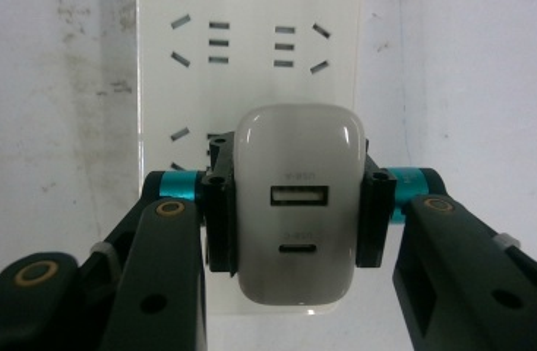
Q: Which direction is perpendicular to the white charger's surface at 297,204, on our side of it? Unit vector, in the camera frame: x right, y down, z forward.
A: x=0.01, y=0.20, z=-0.98
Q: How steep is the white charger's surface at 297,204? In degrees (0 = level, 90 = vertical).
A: 7 degrees
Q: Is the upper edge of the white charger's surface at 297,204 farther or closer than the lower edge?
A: closer
